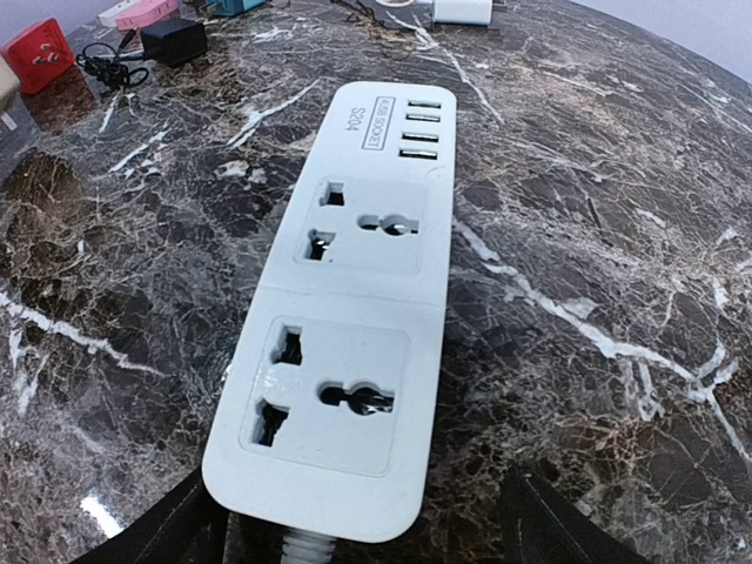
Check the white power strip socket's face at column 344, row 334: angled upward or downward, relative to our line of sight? up
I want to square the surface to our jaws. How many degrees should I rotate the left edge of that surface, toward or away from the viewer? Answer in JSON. {"turn": "toward", "degrees": 3}
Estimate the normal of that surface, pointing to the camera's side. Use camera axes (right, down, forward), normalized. (-0.04, -0.54, -0.84)
